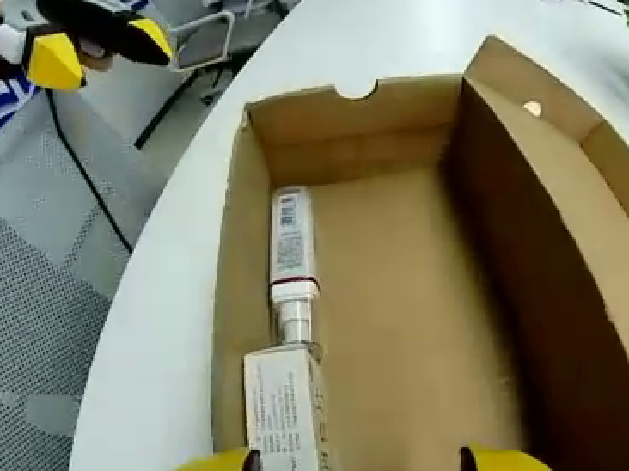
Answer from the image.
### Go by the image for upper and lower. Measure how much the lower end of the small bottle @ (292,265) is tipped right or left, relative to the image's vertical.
Right by 2 degrees

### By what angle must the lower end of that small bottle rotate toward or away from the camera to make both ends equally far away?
Turn it away from the camera by 34 degrees

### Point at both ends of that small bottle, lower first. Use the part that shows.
(296,343) and (290,186)

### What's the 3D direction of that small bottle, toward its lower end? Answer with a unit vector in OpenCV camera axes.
x=0.06, y=0.80, z=-0.60

